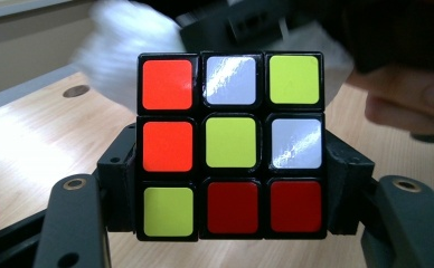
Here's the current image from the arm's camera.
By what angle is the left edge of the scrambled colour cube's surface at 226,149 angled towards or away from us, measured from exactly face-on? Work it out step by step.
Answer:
Normal (right, down, forward): [0.05, -0.01, -1.00]
Result: 5° towards us
